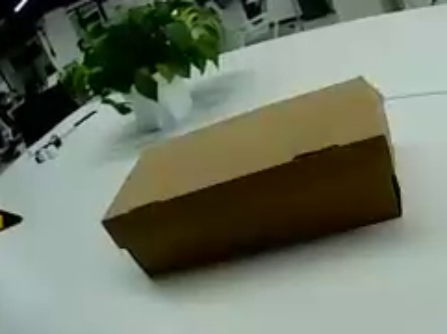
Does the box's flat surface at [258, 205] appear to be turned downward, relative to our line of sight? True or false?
True.
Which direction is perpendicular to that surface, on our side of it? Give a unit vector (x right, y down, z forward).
x=-0.16, y=0.55, z=-0.82
